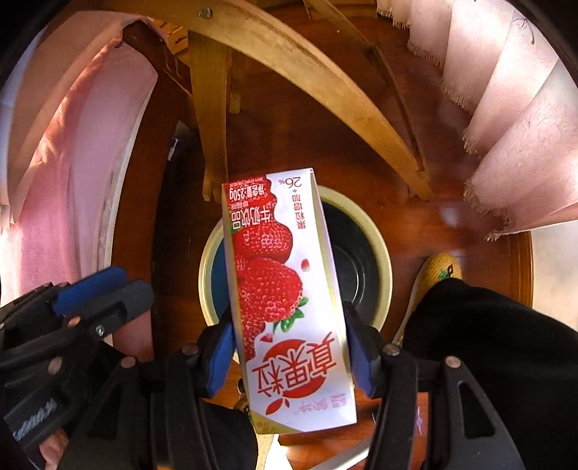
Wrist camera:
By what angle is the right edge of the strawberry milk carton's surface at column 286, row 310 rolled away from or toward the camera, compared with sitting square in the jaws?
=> Toward by 3°.
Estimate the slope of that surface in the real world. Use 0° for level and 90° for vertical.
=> 14°.
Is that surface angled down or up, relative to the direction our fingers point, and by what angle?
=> Up by 30°.
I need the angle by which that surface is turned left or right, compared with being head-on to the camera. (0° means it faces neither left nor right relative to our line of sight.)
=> Left by 4°.
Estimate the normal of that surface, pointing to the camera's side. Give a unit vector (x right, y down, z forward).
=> (-0.06, -0.32, -0.95)
